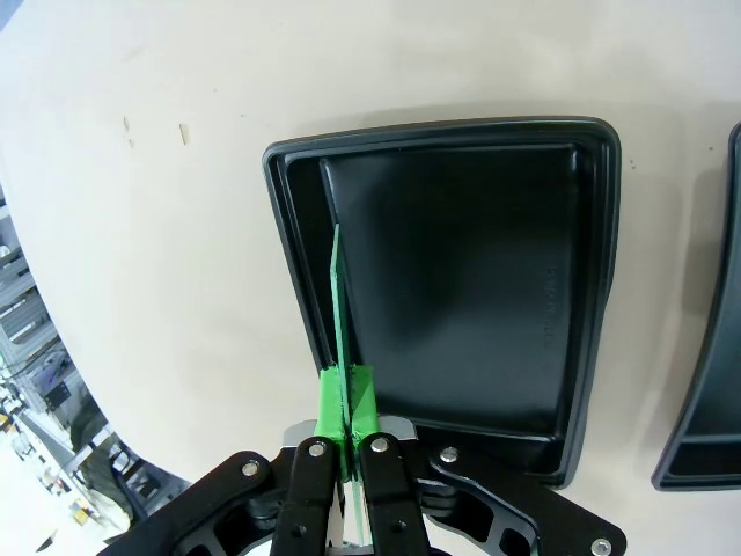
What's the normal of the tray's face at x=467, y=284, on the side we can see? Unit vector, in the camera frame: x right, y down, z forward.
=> [-0.38, 0.46, -0.80]
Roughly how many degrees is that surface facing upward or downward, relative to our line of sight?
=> 29 degrees down
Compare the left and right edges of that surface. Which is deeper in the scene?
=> left
